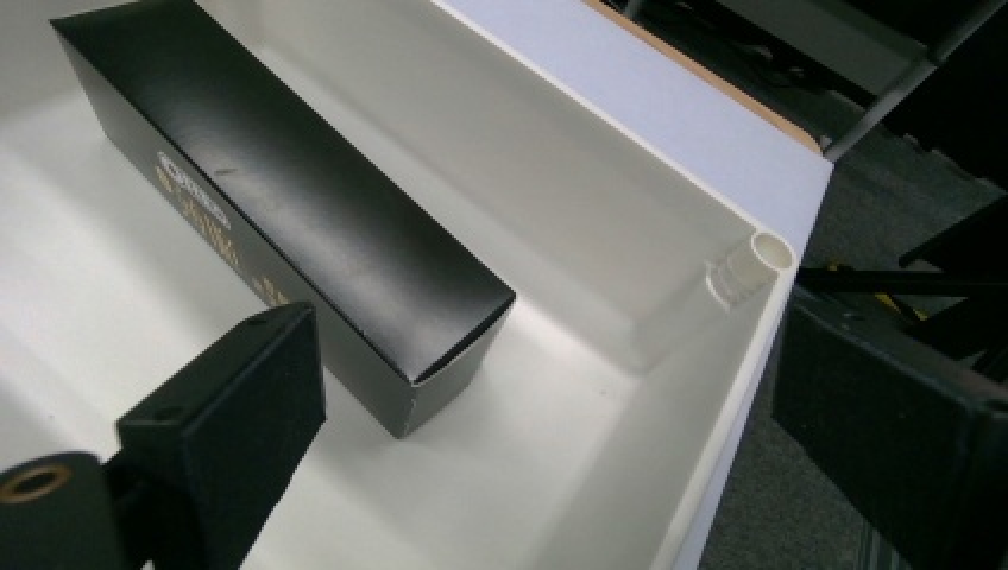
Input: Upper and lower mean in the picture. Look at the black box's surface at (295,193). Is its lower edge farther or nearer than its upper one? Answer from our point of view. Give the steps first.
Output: Normal (right, down, forward): x=0.25, y=-0.50, z=-0.83
Result: Nearer
